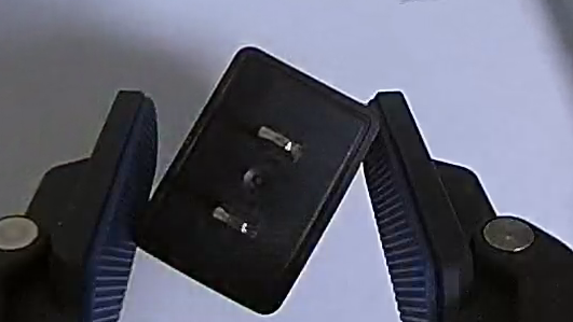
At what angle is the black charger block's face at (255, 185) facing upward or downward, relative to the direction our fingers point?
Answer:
up by 35°
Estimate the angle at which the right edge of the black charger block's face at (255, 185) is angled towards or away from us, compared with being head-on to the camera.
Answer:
towards by 6°
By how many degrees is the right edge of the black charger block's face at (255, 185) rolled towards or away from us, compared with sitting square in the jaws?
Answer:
towards by 7°
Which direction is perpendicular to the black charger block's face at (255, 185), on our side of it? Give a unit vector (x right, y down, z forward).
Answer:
x=-0.06, y=-0.01, z=-1.00
